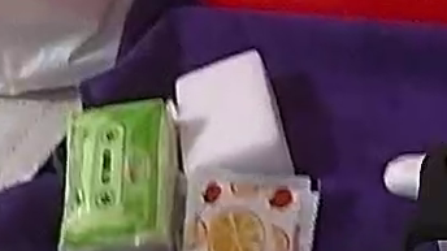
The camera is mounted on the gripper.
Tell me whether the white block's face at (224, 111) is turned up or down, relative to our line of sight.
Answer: Up
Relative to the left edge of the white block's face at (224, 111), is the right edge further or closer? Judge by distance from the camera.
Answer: Closer
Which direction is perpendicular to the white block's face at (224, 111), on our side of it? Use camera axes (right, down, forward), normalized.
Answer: x=-0.34, y=-0.72, z=-0.61
